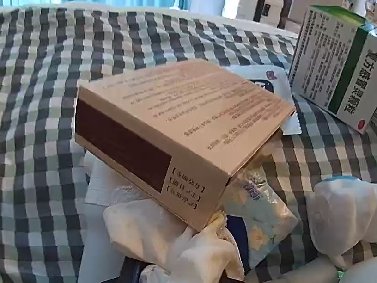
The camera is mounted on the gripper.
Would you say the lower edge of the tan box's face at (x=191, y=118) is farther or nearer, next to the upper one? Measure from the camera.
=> Nearer.
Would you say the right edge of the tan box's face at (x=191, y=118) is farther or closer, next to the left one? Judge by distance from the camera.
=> Farther.
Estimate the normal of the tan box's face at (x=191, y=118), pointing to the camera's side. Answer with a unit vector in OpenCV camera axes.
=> x=0.28, y=-0.80, z=-0.53
